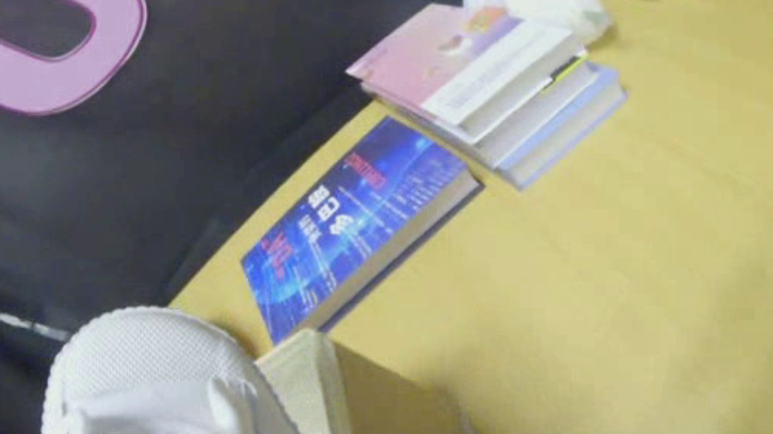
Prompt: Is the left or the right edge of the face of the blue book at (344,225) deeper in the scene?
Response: Left

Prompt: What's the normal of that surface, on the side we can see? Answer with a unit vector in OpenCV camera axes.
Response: [-0.58, -0.54, -0.62]

